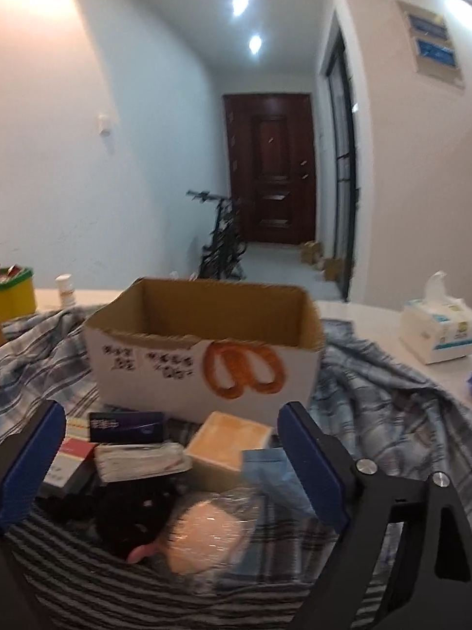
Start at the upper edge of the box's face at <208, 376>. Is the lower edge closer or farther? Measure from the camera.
farther
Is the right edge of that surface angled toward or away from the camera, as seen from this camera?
toward the camera
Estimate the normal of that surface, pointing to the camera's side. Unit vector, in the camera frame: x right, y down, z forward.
(-0.17, 0.38, -0.91)
